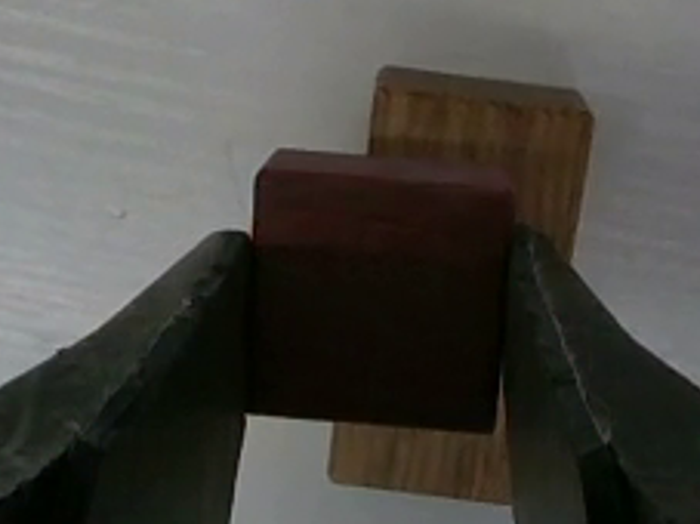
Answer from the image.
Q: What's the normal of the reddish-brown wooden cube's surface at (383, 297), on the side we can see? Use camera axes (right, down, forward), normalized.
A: x=-0.07, y=0.35, z=-0.93
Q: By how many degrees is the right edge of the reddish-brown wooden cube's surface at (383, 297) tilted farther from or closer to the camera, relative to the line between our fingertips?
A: 0°
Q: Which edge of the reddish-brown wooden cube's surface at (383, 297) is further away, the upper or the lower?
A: The lower edge
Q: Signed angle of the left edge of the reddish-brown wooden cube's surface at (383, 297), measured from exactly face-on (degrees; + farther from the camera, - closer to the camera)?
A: 3
